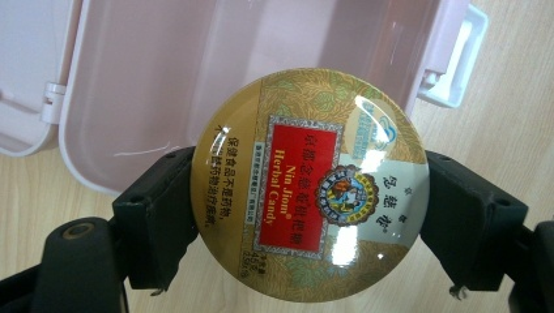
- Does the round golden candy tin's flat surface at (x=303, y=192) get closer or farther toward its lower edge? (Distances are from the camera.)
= Farther
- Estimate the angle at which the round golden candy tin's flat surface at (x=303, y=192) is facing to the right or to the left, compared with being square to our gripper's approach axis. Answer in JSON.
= {"direction": "left", "degrees": 2}
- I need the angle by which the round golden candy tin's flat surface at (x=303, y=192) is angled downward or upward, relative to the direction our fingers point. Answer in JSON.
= {"direction": "up", "degrees": 9}
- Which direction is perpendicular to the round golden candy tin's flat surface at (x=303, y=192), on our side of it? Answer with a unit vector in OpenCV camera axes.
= [-0.04, 0.14, -0.99]
